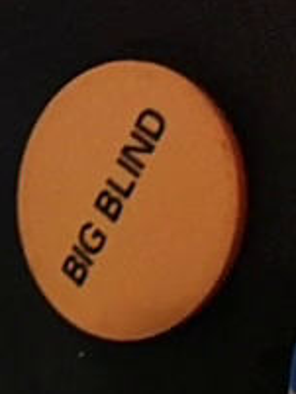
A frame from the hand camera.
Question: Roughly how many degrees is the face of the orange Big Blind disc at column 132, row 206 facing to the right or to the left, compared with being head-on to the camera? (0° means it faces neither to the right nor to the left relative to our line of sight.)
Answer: left by 38°

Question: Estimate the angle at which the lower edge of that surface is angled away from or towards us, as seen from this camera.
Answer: towards by 5°

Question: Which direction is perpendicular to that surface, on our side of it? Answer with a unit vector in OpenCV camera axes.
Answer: x=-0.60, y=-0.08, z=-0.80

